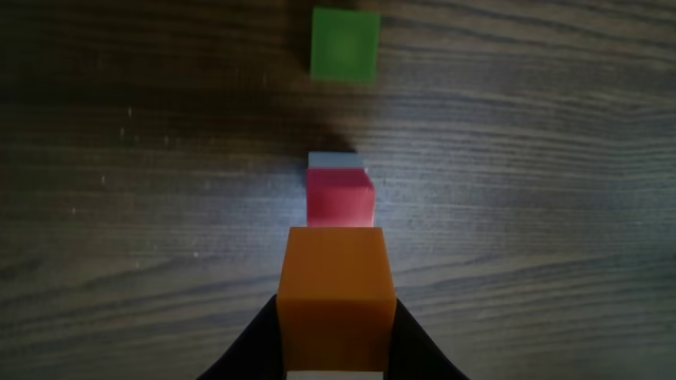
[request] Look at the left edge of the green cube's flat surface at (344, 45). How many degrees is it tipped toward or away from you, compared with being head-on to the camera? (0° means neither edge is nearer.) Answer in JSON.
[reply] {"direction": "toward", "degrees": 8}
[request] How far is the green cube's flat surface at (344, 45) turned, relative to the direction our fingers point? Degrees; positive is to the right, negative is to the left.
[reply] 9
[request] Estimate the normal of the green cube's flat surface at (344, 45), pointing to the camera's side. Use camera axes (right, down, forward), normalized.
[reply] x=0.11, y=0.34, z=-0.93
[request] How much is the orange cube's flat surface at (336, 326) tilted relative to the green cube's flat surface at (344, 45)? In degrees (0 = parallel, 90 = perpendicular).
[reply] 5 degrees
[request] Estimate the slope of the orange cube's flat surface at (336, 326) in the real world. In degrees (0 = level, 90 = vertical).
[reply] 5 degrees
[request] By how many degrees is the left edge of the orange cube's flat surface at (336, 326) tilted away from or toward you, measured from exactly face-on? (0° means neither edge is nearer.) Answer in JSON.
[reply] {"direction": "toward", "degrees": 1}
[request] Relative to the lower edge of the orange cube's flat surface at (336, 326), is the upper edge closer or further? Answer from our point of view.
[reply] closer
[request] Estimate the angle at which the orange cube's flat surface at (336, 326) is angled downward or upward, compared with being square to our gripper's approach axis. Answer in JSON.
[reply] {"direction": "up", "degrees": 6}
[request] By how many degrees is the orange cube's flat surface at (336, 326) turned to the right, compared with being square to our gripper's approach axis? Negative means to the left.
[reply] 4
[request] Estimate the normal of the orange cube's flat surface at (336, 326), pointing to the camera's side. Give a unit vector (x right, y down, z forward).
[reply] x=0.02, y=0.35, z=-0.94
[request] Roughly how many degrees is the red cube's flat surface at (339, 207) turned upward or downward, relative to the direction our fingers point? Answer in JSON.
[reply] {"direction": "up", "degrees": 8}
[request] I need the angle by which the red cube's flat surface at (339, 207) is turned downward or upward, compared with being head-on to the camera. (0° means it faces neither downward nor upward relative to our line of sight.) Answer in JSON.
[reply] {"direction": "down", "degrees": 21}
